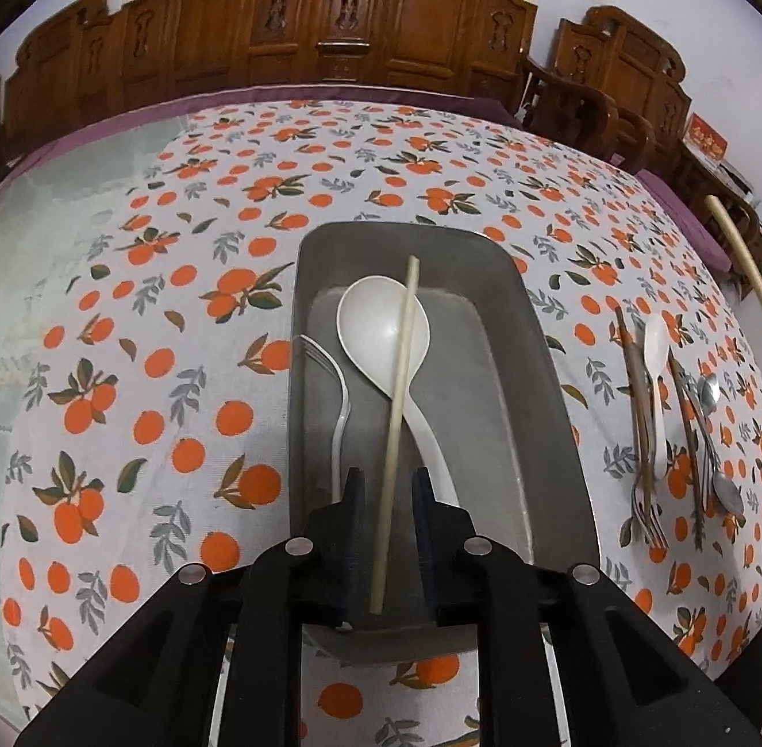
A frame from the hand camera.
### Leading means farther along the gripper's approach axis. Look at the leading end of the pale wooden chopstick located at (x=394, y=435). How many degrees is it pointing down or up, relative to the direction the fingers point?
56° up

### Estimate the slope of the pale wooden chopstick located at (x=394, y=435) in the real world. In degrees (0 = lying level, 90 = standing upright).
9°

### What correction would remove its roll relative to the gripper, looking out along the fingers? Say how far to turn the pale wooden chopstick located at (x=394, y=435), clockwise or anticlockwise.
turn it 8° anticlockwise

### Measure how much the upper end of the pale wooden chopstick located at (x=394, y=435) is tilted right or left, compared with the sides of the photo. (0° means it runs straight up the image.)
7° right

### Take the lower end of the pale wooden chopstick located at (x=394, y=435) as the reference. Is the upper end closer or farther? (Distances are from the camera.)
farther

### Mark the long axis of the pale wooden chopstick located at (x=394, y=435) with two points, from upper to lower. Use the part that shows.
(x=414, y=256) and (x=373, y=614)

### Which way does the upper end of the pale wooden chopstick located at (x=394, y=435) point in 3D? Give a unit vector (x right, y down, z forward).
(0.12, -0.93, 0.36)

